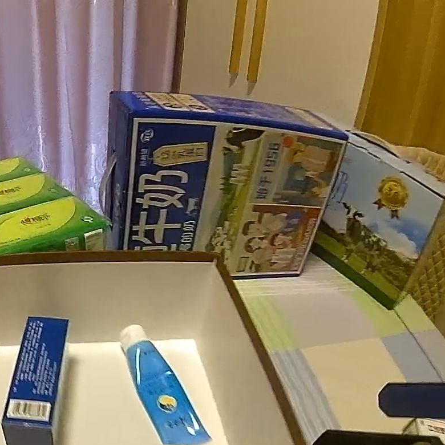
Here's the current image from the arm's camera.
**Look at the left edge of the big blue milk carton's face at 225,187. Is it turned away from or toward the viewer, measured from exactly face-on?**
toward the viewer

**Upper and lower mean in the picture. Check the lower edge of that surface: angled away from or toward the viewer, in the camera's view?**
away from the viewer

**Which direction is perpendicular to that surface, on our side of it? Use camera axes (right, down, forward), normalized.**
(0.40, 0.52, -0.75)

